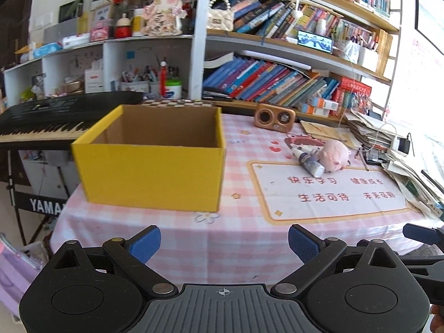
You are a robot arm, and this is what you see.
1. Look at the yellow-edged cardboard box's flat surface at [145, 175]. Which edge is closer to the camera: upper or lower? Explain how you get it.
Normal (right, down, forward): (0.04, 0.53, -0.85)
Result: the upper edge
